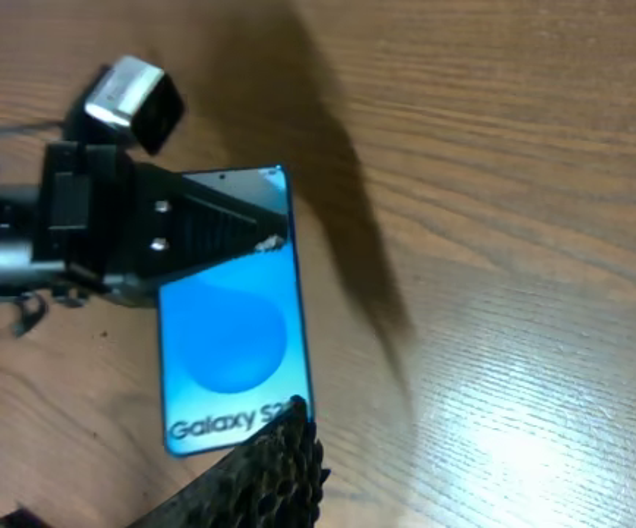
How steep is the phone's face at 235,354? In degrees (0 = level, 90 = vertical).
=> 41 degrees
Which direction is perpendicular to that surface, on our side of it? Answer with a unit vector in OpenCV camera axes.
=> (-0.03, -0.21, -0.98)
